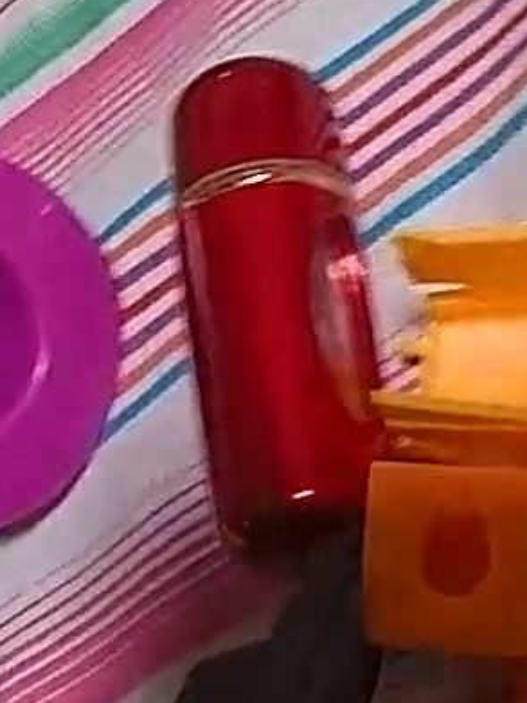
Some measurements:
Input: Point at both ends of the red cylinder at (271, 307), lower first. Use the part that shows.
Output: (308, 554) and (245, 58)
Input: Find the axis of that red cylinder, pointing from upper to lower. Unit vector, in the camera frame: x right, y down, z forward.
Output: [0.12, 0.95, -0.28]
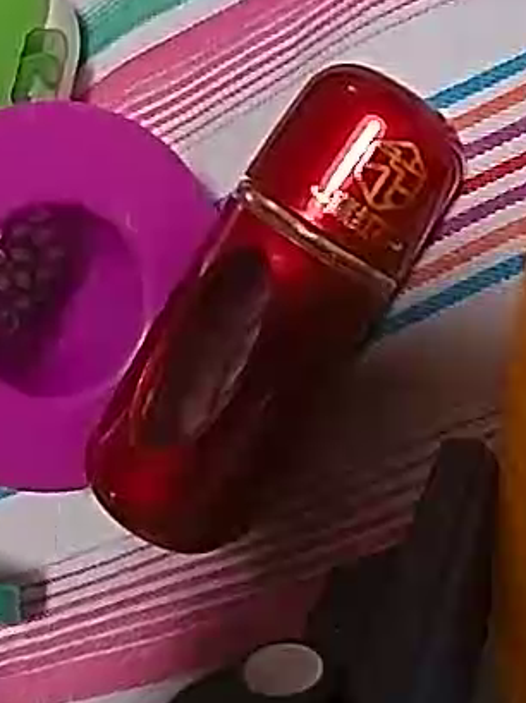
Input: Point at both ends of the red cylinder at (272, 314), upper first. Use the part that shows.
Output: (411, 93) and (143, 539)
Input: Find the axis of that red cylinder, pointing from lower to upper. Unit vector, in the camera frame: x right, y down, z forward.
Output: [0.51, -0.84, -0.18]
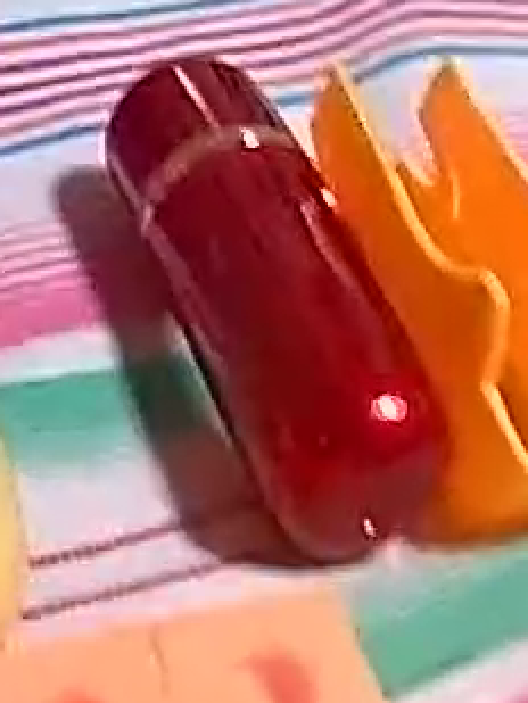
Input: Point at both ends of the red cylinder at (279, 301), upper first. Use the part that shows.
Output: (158, 65) and (381, 545)
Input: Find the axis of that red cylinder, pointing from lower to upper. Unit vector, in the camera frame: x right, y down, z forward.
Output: [-0.35, -0.77, 0.53]
